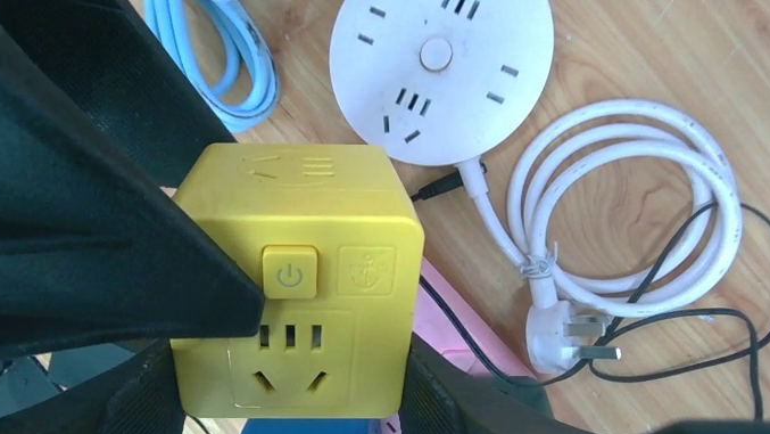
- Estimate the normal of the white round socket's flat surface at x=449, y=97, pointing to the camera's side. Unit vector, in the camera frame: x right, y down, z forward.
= [-0.09, 0.12, -0.99]
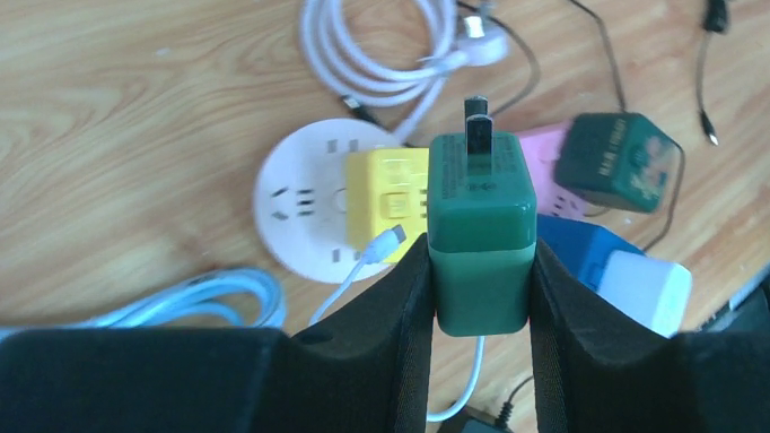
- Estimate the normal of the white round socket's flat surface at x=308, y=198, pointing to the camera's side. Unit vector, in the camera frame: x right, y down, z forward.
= [0.26, 0.08, -0.96]
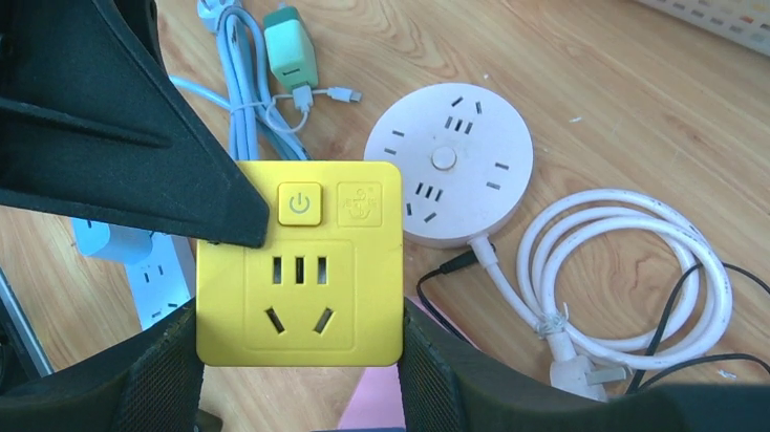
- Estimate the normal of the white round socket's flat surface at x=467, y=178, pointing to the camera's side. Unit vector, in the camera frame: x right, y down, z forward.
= [-0.17, -0.25, -0.95]
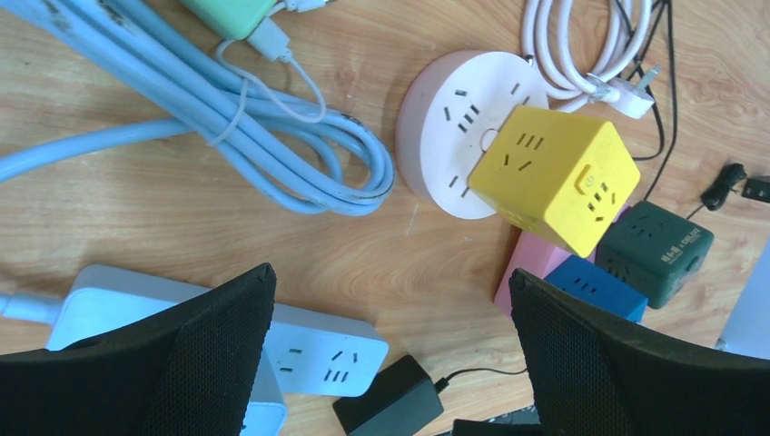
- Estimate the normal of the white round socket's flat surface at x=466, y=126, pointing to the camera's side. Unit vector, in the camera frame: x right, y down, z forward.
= [0.47, 0.34, -0.82]
